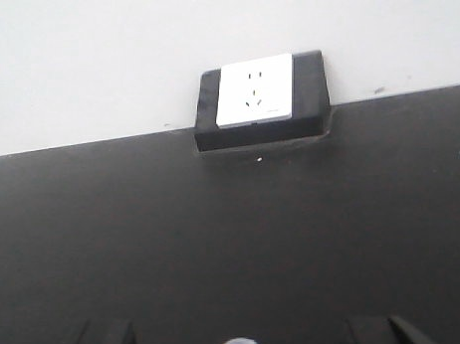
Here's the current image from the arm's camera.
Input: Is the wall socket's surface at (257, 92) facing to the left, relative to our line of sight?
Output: Yep
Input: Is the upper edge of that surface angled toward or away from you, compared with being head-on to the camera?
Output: Away
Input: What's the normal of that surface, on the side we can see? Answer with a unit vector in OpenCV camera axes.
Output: x=-0.32, y=-0.52, z=-0.79
